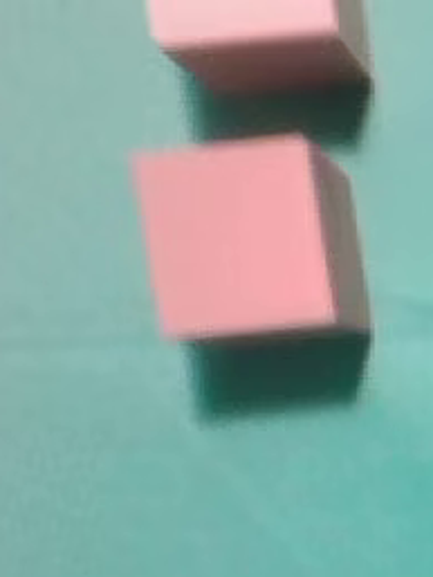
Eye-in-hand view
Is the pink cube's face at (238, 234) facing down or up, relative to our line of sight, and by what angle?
7 degrees up
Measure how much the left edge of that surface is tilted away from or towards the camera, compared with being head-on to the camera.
19 degrees away
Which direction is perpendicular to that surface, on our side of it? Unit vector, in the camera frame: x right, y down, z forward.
x=-0.34, y=-0.08, z=-0.94
